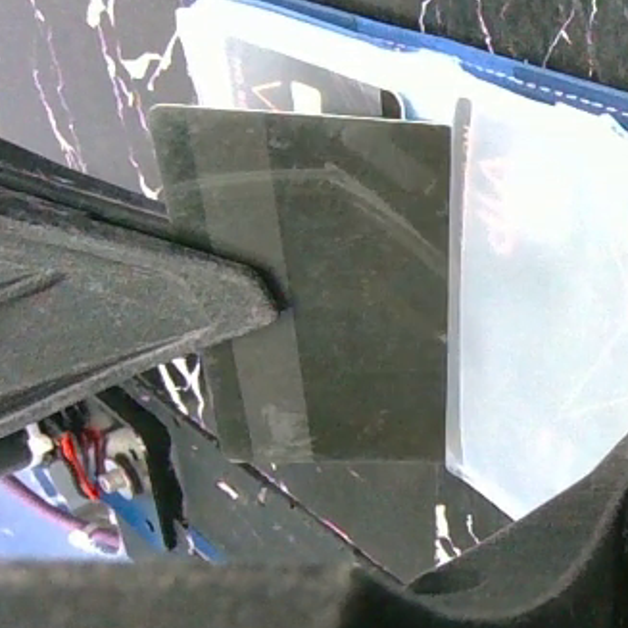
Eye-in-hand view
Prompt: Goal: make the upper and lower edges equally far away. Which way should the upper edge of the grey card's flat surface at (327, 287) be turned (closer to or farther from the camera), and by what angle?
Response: Turn it 27° farther from the camera

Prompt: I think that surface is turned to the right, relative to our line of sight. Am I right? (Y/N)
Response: N

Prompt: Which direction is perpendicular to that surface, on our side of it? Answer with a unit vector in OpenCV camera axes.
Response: [-0.24, 0.47, -0.85]

